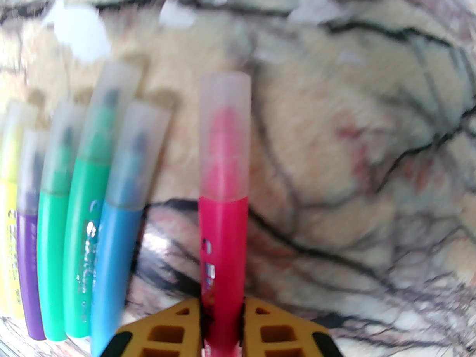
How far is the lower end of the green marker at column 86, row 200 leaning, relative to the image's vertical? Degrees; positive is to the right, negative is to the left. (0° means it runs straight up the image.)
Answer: -10
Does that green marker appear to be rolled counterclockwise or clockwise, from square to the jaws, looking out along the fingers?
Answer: CW.
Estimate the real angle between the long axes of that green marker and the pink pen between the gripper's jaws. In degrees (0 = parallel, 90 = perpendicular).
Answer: 17°.
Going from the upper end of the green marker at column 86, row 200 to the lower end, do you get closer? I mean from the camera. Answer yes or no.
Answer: No.
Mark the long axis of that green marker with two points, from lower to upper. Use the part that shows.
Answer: column 77, row 337 and column 123, row 63
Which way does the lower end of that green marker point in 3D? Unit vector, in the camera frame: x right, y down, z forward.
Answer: x=-0.30, y=0.95, z=0.09
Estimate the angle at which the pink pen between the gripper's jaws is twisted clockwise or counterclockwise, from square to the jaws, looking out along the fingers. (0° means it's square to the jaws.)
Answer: CW by 1°.
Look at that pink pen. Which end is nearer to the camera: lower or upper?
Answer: Upper.
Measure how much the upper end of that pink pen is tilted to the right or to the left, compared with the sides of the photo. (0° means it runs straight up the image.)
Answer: 0°.
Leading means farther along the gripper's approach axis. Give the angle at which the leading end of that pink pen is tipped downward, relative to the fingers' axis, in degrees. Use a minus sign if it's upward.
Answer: -67
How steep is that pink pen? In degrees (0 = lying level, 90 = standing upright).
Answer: 1°.
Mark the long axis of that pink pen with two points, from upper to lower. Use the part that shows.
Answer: column 224, row 71 and column 222, row 356
